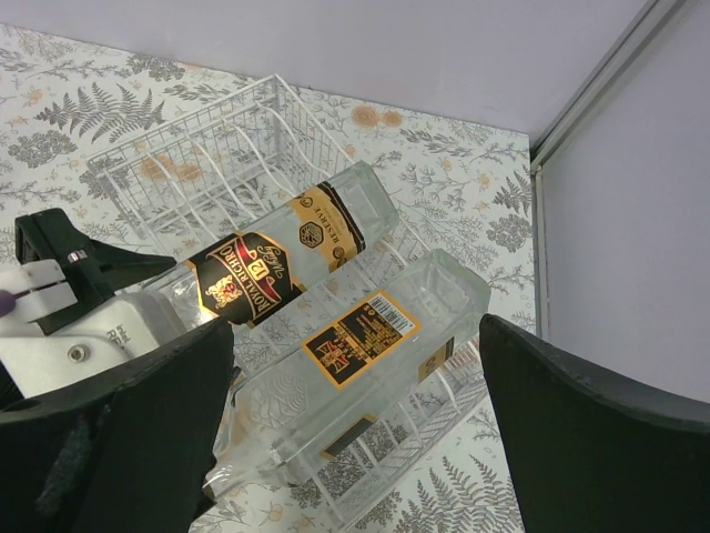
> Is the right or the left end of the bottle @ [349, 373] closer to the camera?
the left end
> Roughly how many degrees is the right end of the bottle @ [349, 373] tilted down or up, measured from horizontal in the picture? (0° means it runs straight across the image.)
38° up
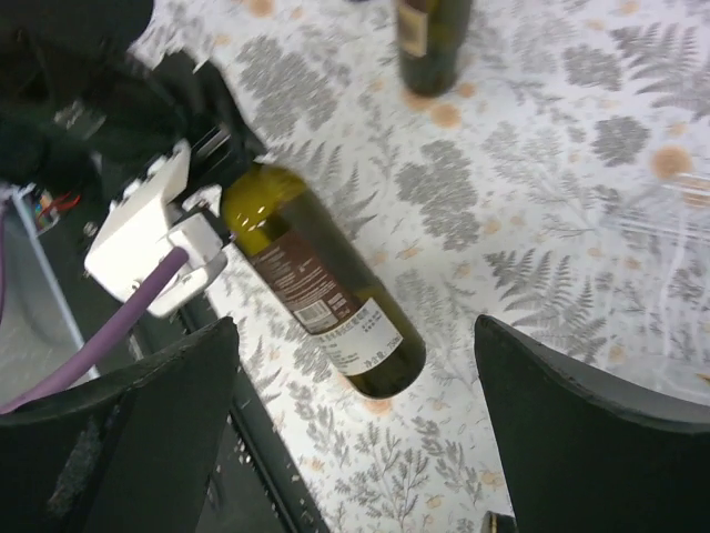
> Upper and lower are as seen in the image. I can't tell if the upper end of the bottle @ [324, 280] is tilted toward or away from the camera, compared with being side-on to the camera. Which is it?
toward the camera
